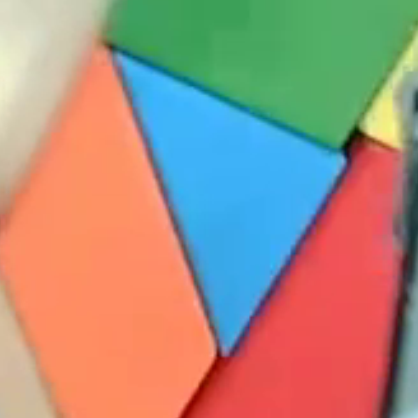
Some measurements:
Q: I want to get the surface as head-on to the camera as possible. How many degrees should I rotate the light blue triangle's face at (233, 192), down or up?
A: Turn it 28° up
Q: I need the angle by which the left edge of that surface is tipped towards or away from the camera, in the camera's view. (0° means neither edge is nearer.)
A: 5° towards
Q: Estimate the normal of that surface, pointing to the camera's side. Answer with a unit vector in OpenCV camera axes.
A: x=0.05, y=0.48, z=-0.88
